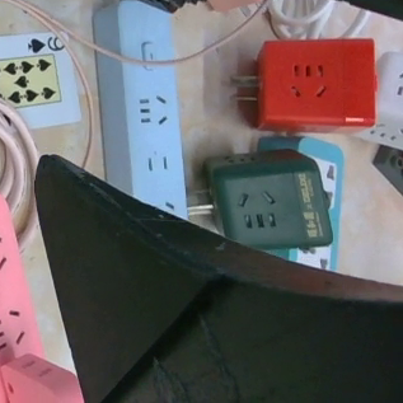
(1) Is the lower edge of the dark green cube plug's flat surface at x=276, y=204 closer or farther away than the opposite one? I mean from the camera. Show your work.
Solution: Normal (right, down, forward): x=0.09, y=0.21, z=-0.97
Result: Farther away
